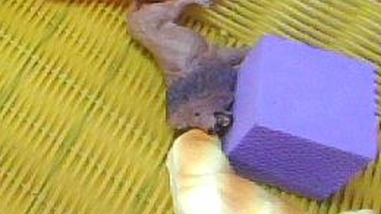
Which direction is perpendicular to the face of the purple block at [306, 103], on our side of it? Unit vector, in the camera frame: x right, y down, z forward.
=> x=0.31, y=-0.50, z=-0.81
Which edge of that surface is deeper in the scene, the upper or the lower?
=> the upper edge
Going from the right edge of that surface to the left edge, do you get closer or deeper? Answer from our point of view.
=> closer
